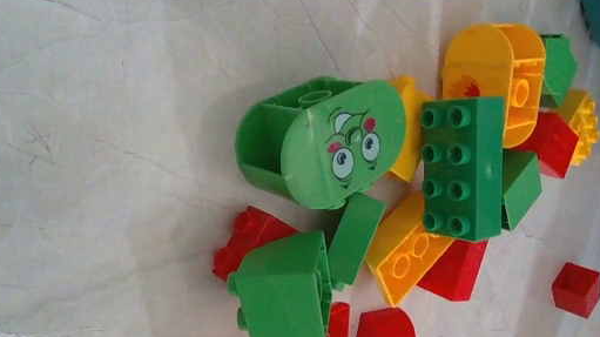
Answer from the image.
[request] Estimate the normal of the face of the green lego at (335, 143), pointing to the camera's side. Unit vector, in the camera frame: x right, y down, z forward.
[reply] (0.60, 0.17, -0.78)
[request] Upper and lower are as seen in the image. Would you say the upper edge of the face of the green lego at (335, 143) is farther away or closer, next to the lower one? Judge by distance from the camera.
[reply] Closer
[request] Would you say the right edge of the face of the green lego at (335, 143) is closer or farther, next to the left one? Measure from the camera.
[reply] Farther
